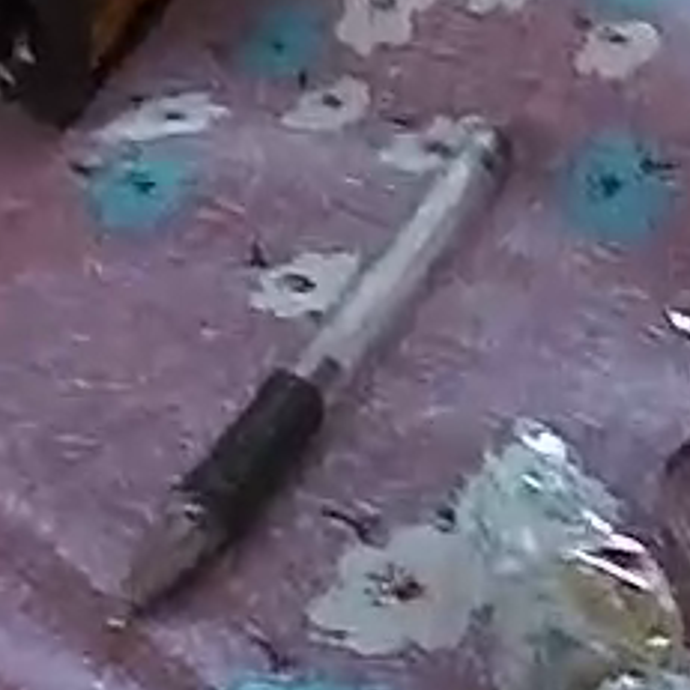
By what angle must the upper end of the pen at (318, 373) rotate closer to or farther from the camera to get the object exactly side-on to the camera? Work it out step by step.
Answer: Ends: upper (501, 133); lower (125, 612)
Axis, lower to upper (right, down, forward): [0.46, -0.55, 0.70]
Result: Turn it closer to the camera by 45 degrees
